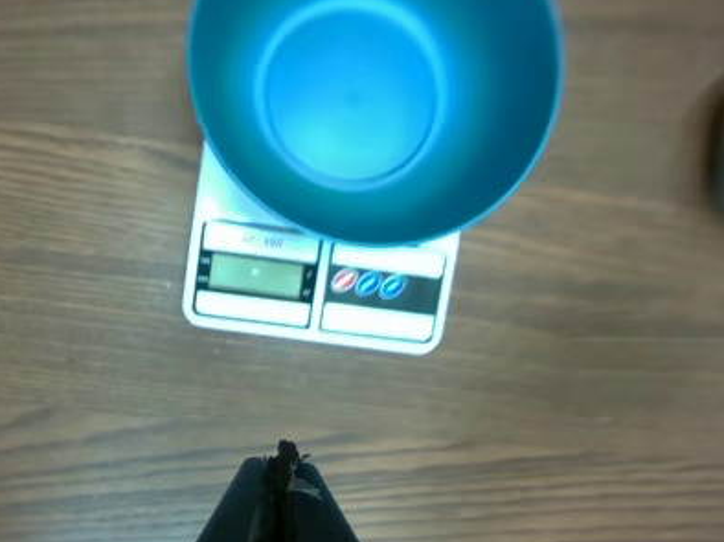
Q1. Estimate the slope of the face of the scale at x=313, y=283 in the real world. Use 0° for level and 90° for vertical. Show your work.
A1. Normal (right, down, forward): (0.19, 0.10, -0.98)
Up: (0.21, 0.00, -0.98)
Result: 6 degrees

